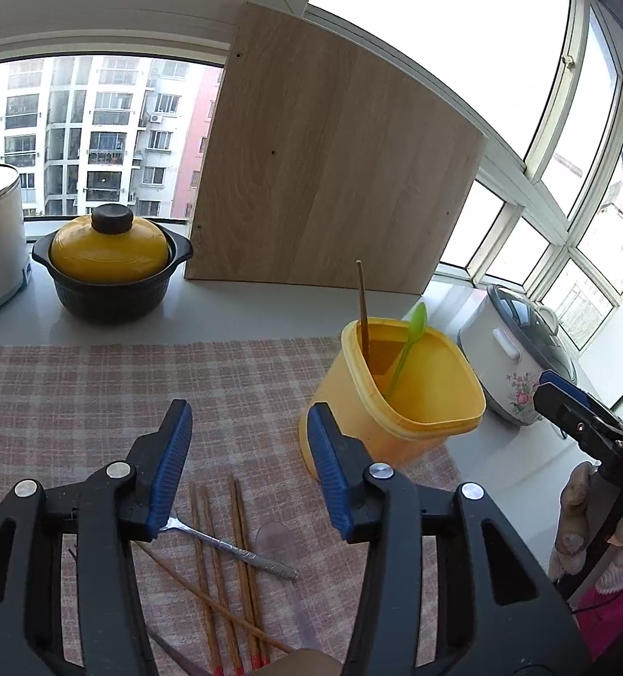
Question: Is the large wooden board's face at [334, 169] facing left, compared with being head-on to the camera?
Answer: no

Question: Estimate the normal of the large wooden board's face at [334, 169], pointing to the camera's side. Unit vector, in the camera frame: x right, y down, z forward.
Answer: (0.44, 0.64, -0.63)

